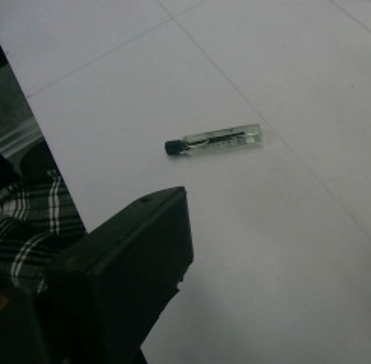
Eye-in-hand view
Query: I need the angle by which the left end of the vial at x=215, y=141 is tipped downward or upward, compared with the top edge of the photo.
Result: 10 degrees downward
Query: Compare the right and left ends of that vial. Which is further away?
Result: The left end
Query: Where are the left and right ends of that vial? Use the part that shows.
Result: x=165, y=150 and x=261, y=133
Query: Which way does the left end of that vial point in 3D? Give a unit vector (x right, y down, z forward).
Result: (-0.93, 0.18, 0.33)
